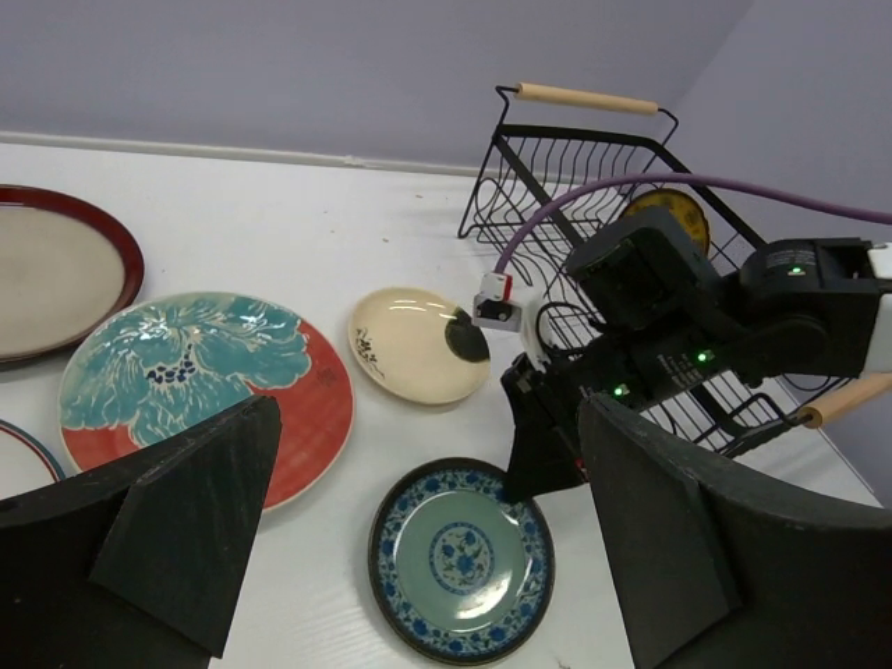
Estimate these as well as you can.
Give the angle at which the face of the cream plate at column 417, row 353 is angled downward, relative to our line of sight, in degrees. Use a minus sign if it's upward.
-39
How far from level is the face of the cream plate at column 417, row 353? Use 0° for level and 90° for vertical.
0 degrees.
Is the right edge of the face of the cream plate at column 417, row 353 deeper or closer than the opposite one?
Deeper.
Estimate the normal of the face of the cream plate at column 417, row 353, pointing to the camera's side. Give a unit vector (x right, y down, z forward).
(0.34, -0.63, -0.70)
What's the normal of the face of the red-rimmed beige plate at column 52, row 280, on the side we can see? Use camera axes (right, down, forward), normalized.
(0.34, -0.62, -0.71)
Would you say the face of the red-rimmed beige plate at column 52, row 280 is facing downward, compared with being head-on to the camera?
No.
